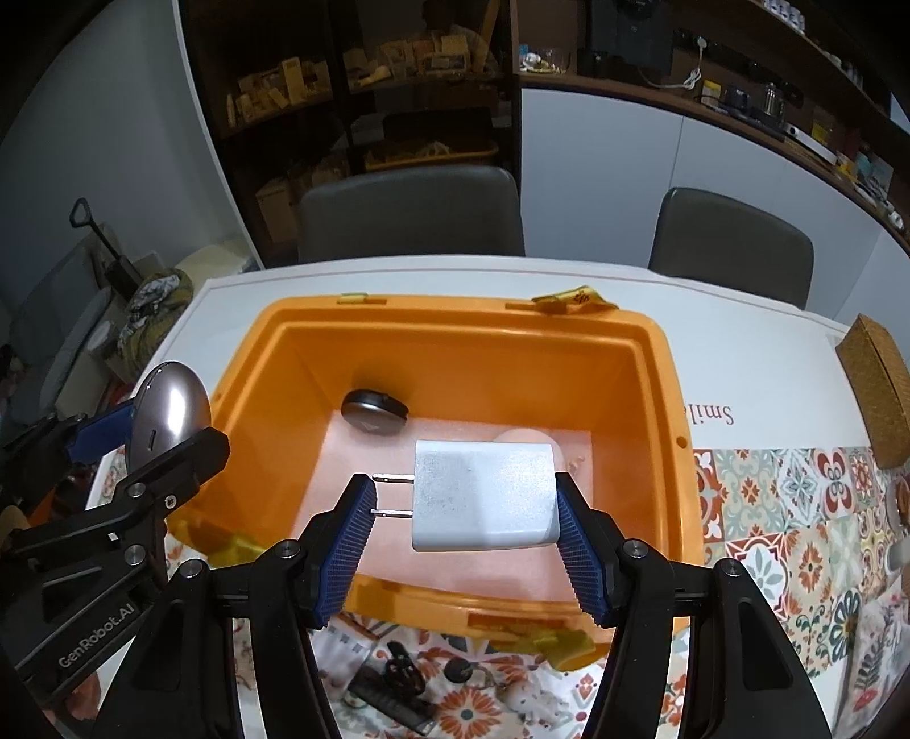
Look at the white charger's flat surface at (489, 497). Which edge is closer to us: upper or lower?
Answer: Lower
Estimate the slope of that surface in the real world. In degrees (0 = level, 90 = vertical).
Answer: 10°
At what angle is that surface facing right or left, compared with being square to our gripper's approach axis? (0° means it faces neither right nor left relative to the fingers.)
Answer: 2° right
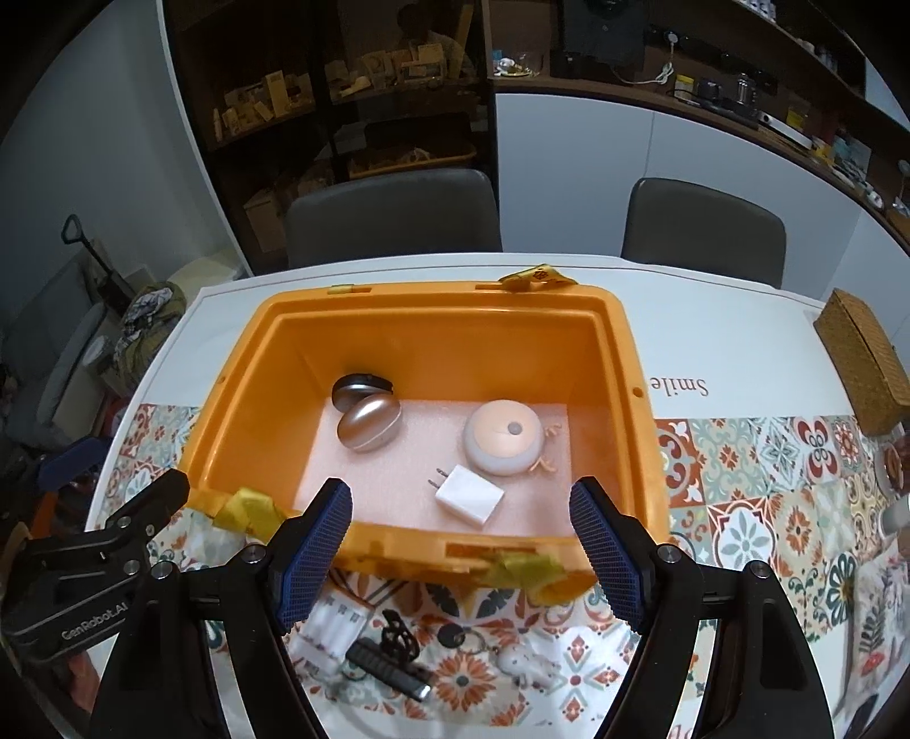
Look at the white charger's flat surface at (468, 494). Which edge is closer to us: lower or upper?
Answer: Lower
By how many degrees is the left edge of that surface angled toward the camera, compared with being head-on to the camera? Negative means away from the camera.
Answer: -3
